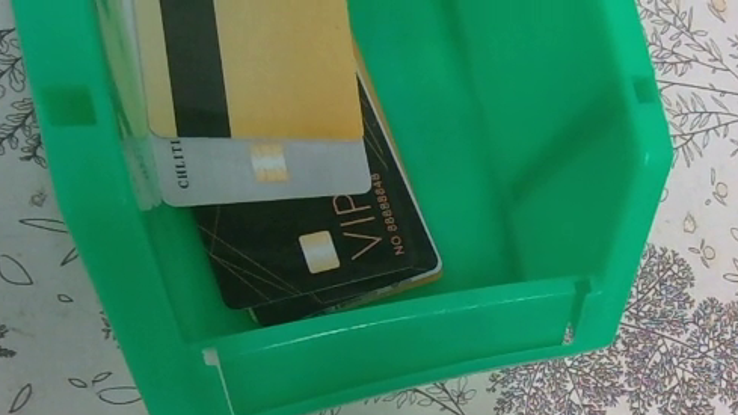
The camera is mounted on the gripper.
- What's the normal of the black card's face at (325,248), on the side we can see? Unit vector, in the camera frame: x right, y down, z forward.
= [0.15, -0.30, -0.94]
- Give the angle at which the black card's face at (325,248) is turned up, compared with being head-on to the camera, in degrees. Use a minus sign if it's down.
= 14
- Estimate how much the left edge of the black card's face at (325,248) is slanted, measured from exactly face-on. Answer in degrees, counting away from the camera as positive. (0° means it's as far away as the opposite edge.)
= -5
